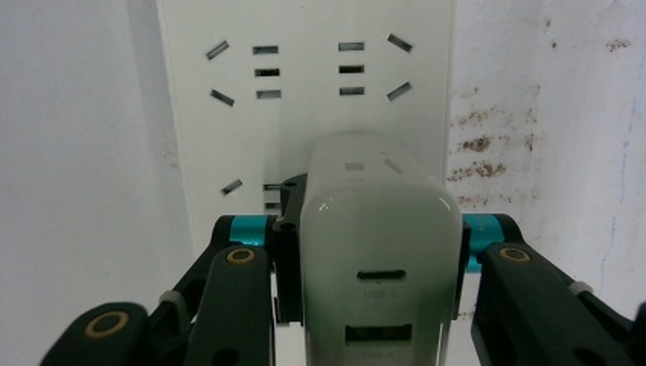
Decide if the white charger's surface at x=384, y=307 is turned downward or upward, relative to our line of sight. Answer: down
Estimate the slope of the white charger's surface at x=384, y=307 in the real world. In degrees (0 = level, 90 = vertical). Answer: 3 degrees
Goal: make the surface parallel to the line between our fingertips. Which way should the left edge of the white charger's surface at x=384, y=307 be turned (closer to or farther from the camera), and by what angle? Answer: turn it 1 degree farther from the camera
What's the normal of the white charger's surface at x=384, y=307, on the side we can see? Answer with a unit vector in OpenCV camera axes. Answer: (0.02, 0.29, -0.96)
